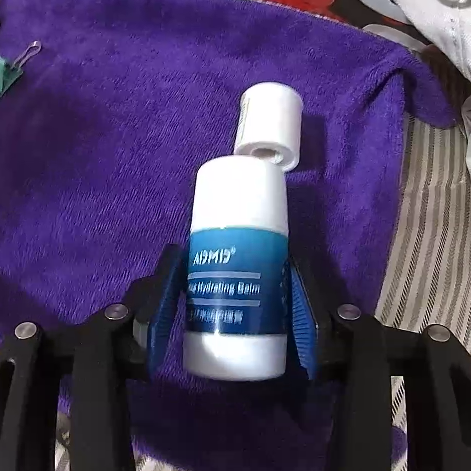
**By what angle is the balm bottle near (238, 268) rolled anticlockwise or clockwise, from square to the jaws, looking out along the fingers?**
clockwise by 2 degrees

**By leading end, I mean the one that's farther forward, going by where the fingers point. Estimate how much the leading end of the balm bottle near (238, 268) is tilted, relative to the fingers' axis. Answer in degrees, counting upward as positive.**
49

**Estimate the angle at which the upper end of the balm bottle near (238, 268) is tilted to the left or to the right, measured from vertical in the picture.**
to the right by 2 degrees

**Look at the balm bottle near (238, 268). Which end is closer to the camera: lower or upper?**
the lower end

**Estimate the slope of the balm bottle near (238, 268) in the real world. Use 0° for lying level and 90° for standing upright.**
0 degrees

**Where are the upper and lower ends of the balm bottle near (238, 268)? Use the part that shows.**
(241, 156) and (234, 380)

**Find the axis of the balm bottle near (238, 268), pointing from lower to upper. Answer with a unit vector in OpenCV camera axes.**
x=0.03, y=-0.97, z=0.25

